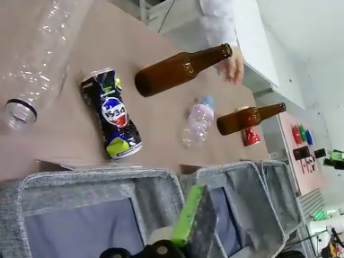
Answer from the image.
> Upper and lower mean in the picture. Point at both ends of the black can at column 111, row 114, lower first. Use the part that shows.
column 128, row 156 and column 96, row 72
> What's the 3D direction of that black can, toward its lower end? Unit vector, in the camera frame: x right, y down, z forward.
[0.38, 0.92, 0.12]
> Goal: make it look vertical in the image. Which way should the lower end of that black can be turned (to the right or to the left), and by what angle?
Turn it 21 degrees to the left.
